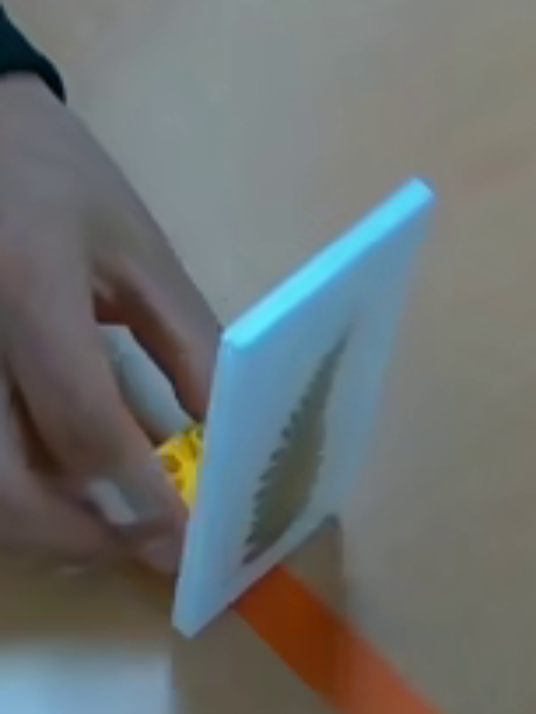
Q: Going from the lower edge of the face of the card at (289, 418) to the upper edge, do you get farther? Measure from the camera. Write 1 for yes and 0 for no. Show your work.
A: Normal (right, down, forward): [0.76, 0.53, -0.36]
Result: 0
